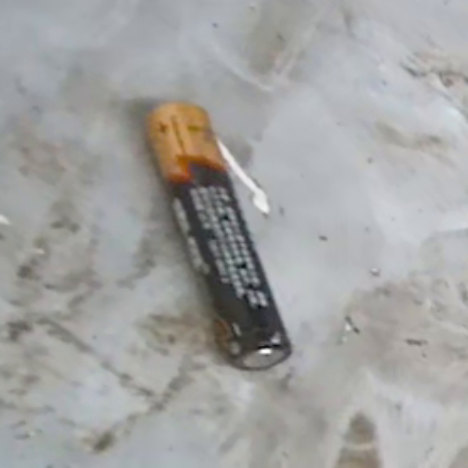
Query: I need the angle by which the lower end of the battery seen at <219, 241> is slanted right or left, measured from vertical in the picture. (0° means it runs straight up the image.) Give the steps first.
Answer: Ends: lower <266, 369>; upper <167, 103>
Result: 20° right
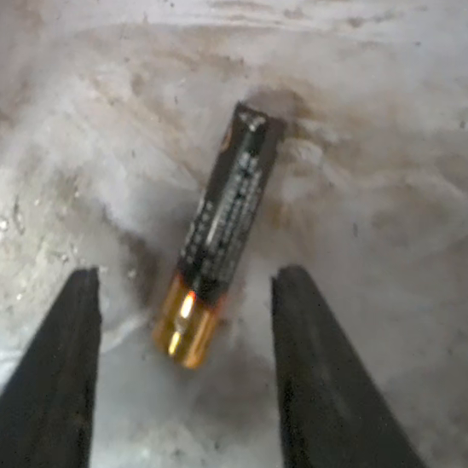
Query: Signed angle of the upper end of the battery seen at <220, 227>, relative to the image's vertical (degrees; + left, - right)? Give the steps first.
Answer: Ends: upper <261, 110>; lower <173, 361>
Result: -19
